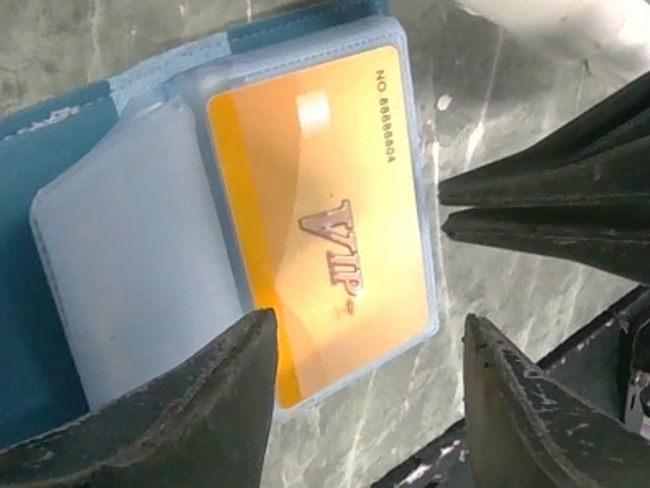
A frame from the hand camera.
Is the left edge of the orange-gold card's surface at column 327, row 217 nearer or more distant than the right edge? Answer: nearer
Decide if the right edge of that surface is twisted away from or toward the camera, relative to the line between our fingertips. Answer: away from the camera
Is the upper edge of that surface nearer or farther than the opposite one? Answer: nearer
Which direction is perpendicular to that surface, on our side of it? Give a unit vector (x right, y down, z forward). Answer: [0.58, 0.27, -0.77]
